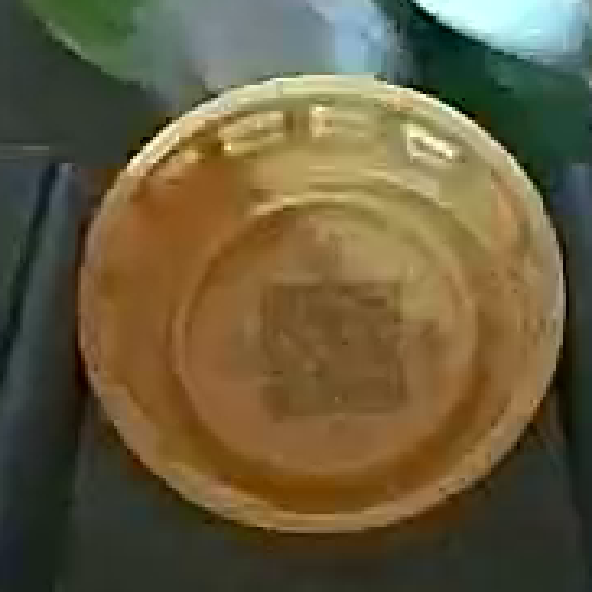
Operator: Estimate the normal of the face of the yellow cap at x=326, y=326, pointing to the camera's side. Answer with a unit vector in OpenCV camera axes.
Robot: (-0.08, -0.12, -0.99)
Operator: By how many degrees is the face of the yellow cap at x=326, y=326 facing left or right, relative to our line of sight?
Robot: 4 degrees left
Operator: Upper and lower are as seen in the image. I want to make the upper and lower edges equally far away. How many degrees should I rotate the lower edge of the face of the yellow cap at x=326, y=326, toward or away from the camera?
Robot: turn it 6 degrees away from the camera
